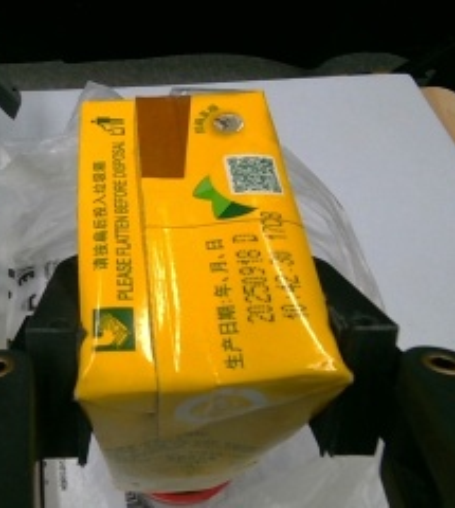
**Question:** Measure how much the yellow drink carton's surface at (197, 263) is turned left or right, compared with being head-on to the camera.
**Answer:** Right by 5°

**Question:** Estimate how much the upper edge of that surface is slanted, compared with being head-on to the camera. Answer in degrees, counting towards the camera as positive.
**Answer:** -27

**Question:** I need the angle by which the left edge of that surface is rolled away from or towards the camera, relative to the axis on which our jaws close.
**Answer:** Away from the camera by 2°

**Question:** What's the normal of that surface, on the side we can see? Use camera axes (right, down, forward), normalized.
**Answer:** [0.13, -0.48, -0.87]

